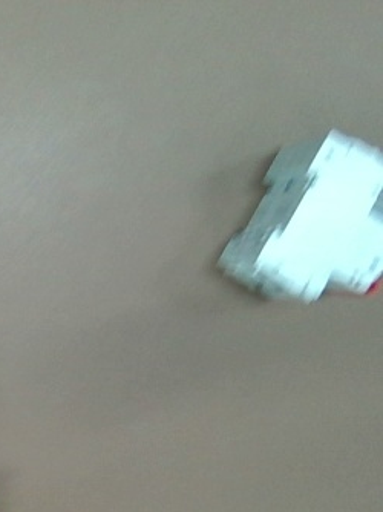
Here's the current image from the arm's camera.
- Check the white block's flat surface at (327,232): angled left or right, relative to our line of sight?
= Right.
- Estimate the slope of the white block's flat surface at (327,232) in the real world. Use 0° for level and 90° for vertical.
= 0 deg.
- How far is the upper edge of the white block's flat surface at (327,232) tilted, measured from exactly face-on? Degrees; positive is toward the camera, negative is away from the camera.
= 0
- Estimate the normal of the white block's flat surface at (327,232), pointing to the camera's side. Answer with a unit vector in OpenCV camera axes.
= (0.50, 0.01, -0.87)
